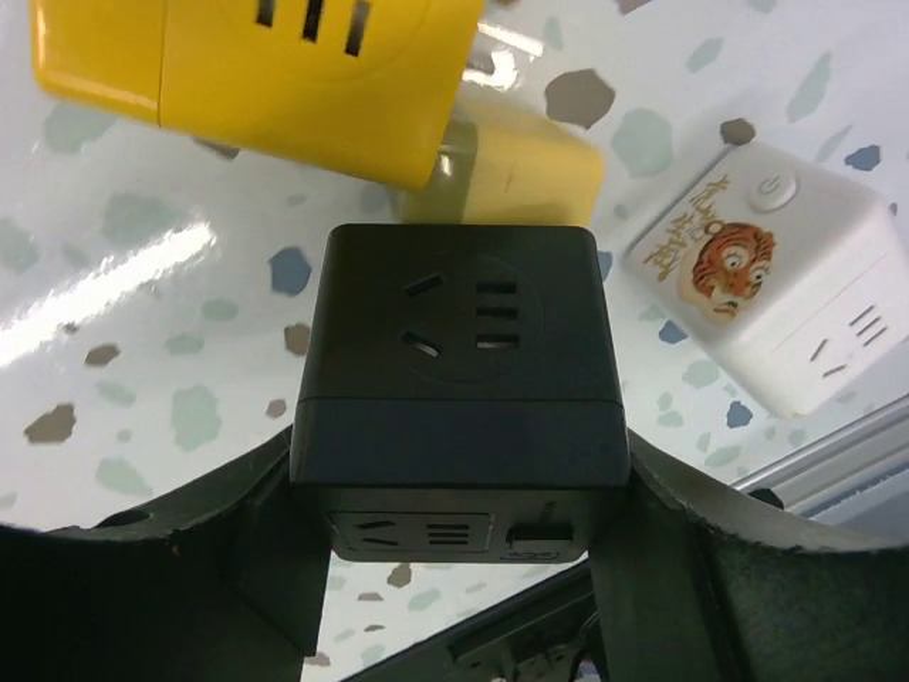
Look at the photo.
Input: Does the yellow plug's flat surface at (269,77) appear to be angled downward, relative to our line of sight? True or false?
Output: True
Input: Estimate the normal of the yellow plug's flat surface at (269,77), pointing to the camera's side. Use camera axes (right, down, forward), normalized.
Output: [0.23, 0.60, -0.77]
